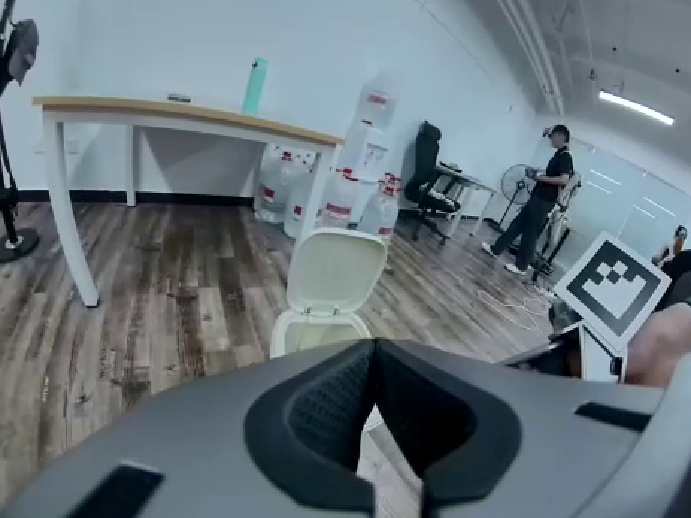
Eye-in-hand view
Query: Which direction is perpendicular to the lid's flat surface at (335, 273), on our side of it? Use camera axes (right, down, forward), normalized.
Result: [0.16, 0.63, -0.76]
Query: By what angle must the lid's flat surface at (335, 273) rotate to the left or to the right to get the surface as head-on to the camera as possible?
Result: Turn it to the left by 10°
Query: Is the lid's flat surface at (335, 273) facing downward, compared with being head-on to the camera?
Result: Yes
